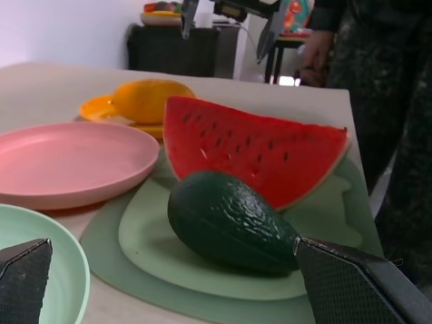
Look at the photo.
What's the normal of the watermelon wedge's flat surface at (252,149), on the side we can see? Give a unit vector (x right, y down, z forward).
[-0.45, -0.09, -0.89]
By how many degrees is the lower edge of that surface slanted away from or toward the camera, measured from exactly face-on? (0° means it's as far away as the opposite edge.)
Toward the camera by 8°.
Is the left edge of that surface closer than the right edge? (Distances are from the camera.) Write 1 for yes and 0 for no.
0
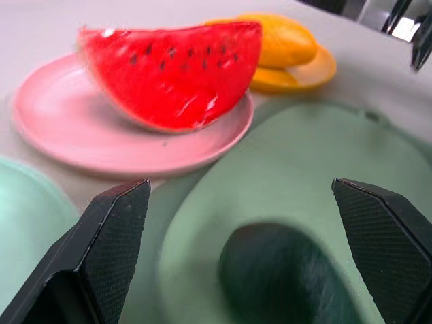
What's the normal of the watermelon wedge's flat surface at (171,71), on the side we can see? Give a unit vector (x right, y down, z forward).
[0.50, 0.32, -0.81]
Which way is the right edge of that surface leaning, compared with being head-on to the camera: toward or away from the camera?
Away from the camera.
